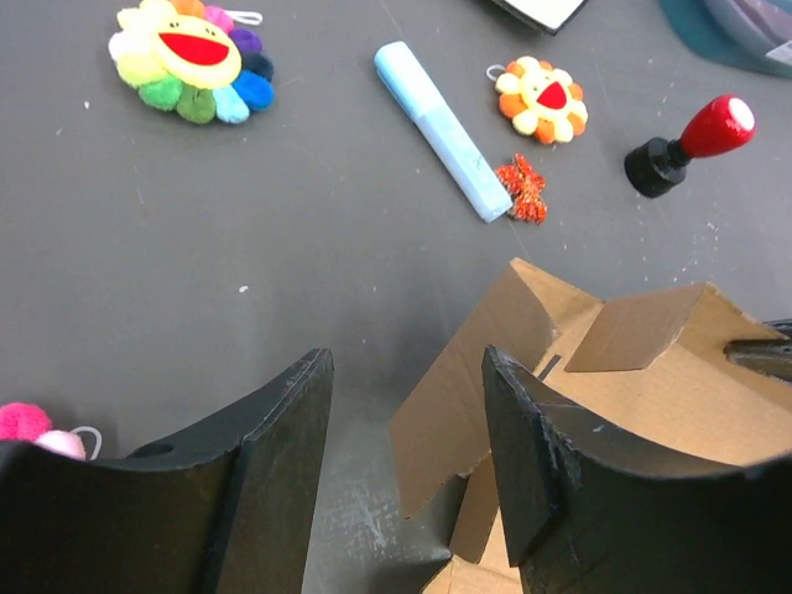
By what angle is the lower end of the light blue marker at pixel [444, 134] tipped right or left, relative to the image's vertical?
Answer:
35° right.
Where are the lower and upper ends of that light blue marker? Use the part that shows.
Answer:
[501, 215] and [383, 46]
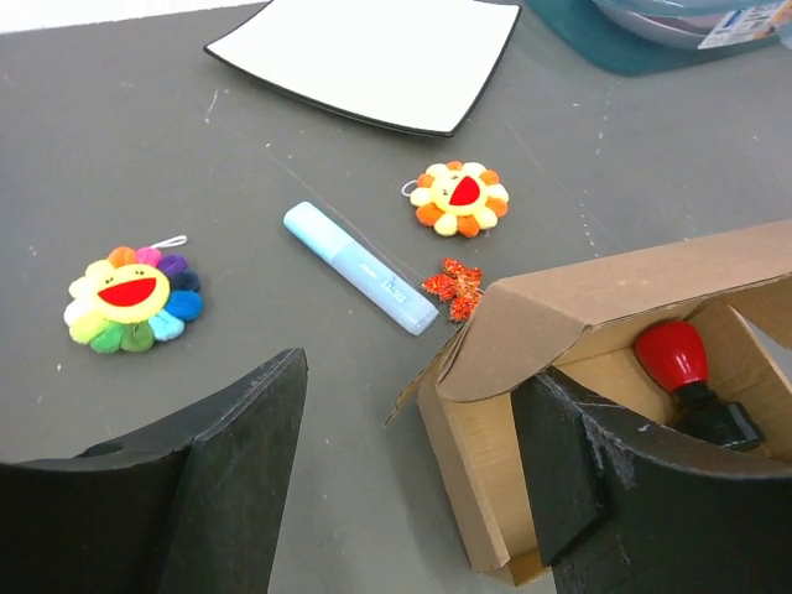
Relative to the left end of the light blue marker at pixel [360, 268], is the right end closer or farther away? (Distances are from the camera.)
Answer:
Closer.
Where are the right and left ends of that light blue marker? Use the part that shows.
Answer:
[429, 325] and [289, 210]
